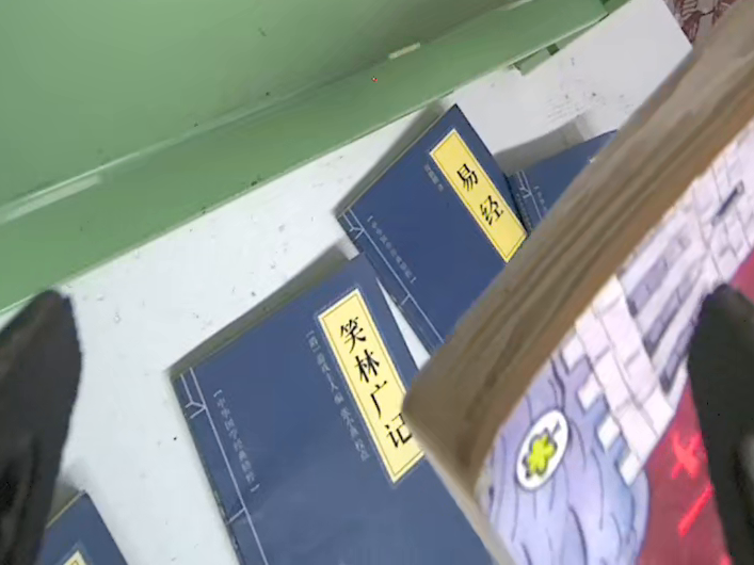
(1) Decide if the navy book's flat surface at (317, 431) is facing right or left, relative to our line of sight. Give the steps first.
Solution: Normal (right, down, forward): [0.40, -0.18, -0.90]
Result: right
